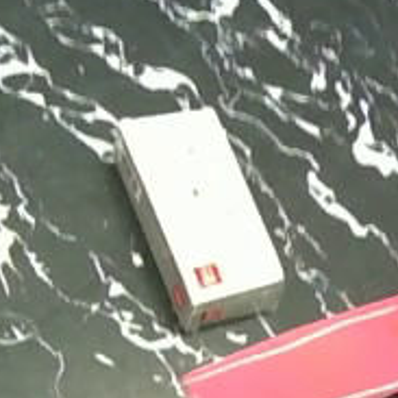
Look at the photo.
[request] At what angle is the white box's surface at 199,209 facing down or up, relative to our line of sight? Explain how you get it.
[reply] Normal (right, down, forward): (0.19, -0.46, -0.87)
Result: up by 27°
